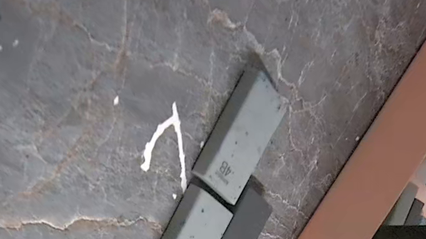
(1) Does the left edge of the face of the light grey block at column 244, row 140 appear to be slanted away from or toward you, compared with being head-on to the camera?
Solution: Toward.
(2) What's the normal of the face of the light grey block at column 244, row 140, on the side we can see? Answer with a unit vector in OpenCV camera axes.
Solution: x=0.66, y=0.18, z=-0.73
